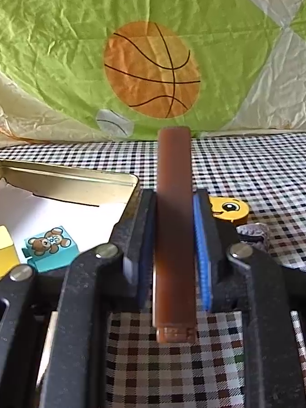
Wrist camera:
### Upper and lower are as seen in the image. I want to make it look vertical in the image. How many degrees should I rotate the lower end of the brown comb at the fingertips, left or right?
0°

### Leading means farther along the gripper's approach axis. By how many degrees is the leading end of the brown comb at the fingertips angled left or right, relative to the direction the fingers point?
0°

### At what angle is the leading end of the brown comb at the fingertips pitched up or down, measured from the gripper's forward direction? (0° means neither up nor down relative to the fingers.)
36° up

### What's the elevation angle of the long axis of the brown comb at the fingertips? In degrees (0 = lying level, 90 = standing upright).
32°

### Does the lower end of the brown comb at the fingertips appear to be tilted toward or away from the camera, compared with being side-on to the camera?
toward

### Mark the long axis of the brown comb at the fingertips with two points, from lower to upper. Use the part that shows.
(x=174, y=343) and (x=174, y=127)

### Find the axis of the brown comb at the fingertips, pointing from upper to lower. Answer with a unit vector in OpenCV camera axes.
[-0.04, 0.92, -0.40]

